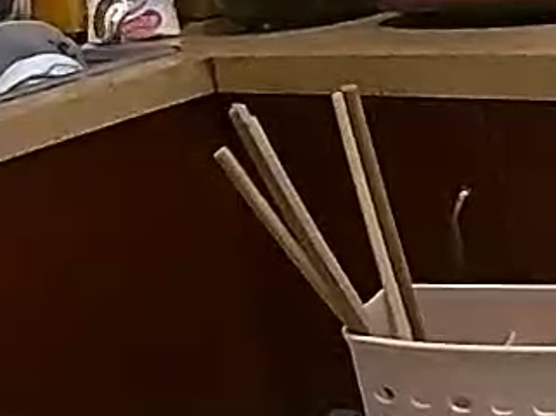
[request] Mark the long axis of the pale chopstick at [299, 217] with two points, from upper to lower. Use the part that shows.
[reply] [236, 102] and [365, 330]
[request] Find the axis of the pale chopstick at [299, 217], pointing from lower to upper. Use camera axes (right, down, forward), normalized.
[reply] (-0.49, -0.83, -0.26)
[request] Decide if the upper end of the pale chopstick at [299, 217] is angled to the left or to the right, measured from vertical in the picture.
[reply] To the left.
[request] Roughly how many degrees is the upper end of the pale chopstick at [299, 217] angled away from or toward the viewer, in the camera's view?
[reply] 16 deg toward the viewer.
